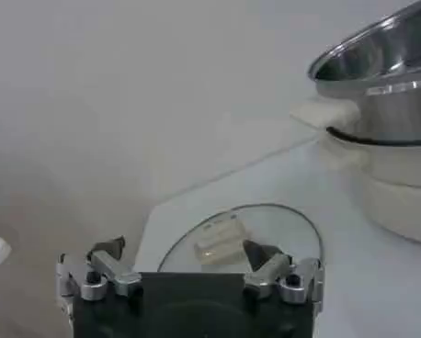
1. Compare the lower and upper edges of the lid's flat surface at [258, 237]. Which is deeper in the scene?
upper
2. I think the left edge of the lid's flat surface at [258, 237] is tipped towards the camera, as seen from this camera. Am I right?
no
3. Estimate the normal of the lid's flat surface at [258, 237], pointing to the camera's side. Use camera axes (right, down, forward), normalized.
(-0.40, -0.83, -0.39)
